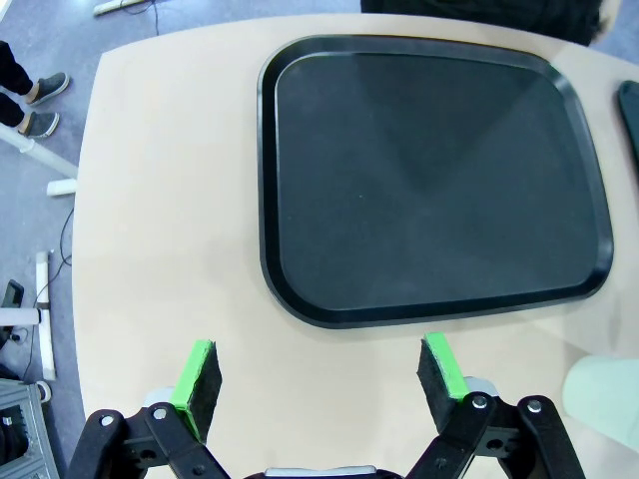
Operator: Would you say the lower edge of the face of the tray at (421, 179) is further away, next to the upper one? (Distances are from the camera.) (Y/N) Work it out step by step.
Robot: Normal (right, down, forward): [0.02, -0.17, -0.99]
Result: N
